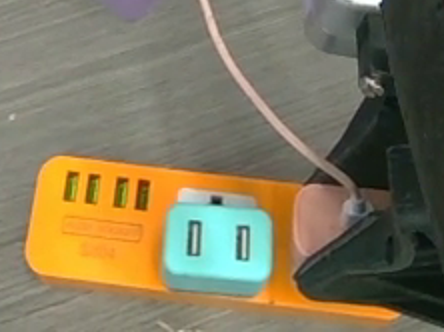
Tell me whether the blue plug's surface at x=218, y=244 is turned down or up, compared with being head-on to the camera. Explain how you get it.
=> Normal (right, down, forward): (0.06, -0.23, -0.97)
Result: up
